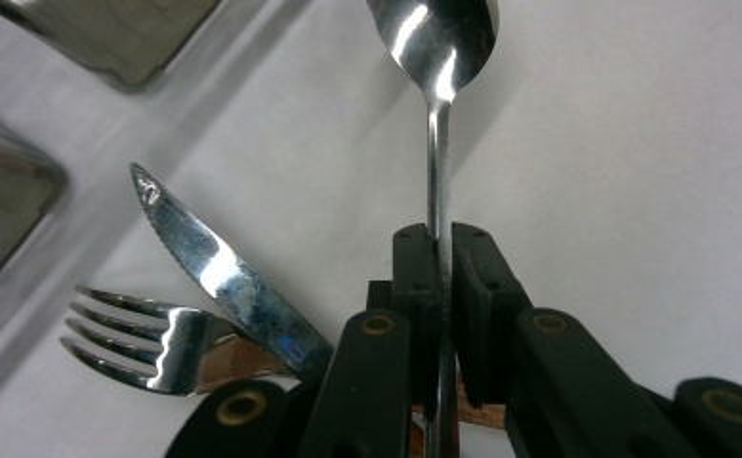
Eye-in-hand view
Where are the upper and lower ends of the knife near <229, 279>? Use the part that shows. <123, 170> and <324, 376>
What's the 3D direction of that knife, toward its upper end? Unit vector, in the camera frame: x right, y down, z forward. [-0.70, -0.71, 0.07]
